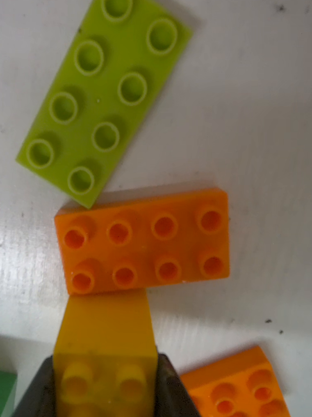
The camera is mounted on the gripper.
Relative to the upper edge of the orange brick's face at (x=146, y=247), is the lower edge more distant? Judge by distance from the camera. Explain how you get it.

Normal (right, down, forward): x=0.19, y=0.18, z=-0.96
Result: yes

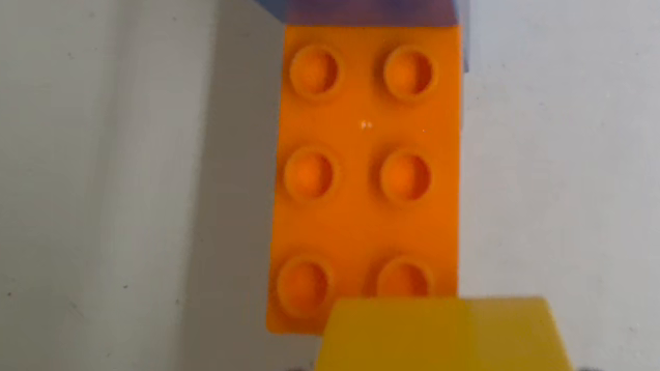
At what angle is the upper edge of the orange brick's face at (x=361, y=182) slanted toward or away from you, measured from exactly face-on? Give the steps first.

Normal (right, down, forward): x=-0.19, y=0.14, z=-0.97
Result: toward by 8 degrees

